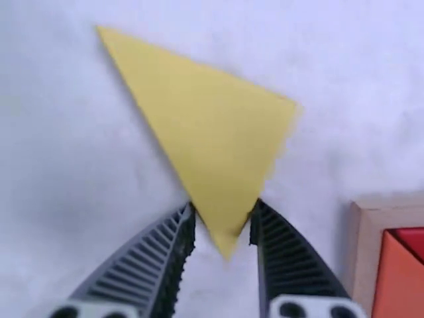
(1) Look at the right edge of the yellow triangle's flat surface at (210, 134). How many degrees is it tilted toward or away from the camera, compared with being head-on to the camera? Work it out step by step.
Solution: Normal (right, down, forward): (0.02, 0.31, -0.95)
Result: 1 degree away.
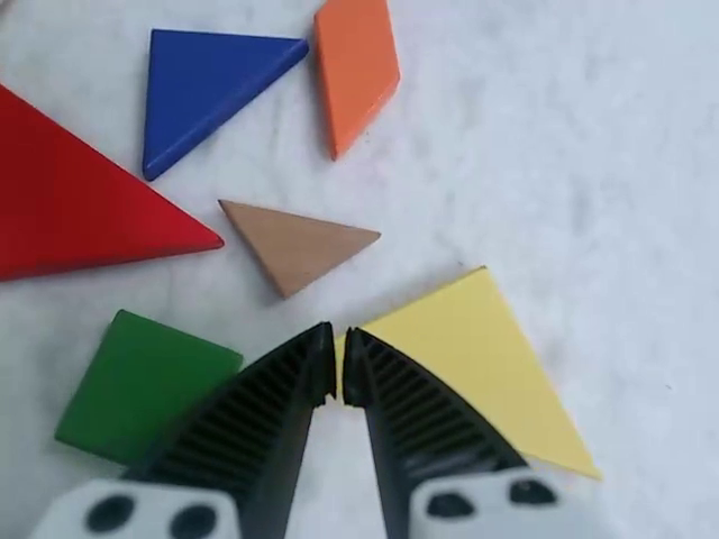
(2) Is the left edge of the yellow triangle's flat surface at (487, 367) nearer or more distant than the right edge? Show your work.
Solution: Normal (right, down, forward): (0.08, -0.20, -0.98)
Result: Nearer.
